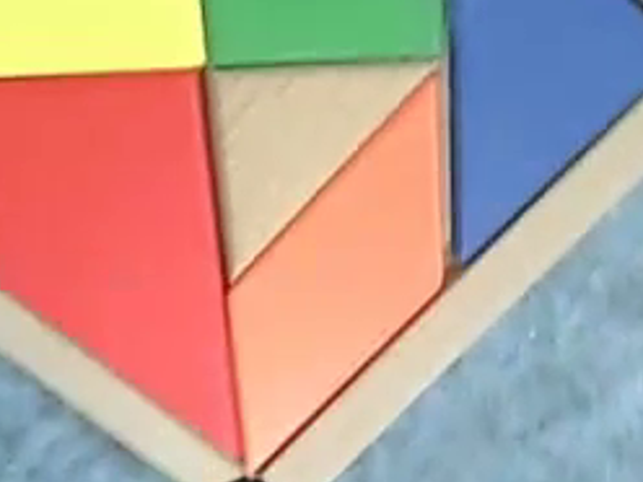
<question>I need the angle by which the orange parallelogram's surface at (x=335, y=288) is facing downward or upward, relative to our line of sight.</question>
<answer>Downward by 24 degrees</answer>
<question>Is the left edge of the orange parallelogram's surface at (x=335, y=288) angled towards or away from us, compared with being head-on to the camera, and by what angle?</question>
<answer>Towards us by 1 degree</answer>
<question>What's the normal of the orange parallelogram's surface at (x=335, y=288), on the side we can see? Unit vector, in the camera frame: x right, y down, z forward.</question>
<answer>[0.01, 0.36, -0.93]</answer>
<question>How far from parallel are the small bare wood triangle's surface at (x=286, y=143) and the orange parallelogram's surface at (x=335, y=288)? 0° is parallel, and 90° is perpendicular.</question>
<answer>0 degrees</answer>
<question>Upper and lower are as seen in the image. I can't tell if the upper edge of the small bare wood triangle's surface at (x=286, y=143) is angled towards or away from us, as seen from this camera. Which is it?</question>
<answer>Towards us</answer>
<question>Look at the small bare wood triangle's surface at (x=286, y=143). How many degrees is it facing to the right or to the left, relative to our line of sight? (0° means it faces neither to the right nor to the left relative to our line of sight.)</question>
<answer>To the left by 1 degree</answer>
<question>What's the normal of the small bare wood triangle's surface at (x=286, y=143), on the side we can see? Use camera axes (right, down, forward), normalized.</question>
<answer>[0.01, 0.36, -0.93]</answer>
